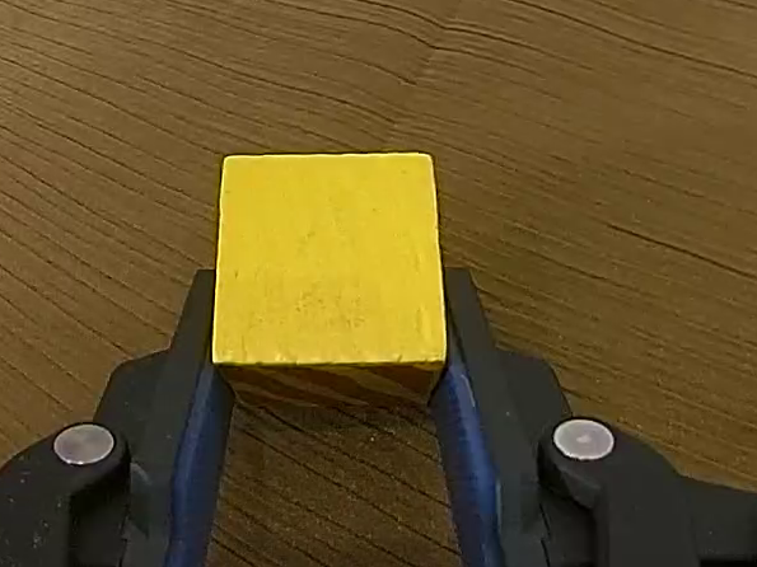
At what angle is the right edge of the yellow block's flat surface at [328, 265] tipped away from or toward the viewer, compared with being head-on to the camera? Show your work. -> Normal (right, down, forward): x=-0.05, y=-0.29, z=-0.96
Result: toward by 7°
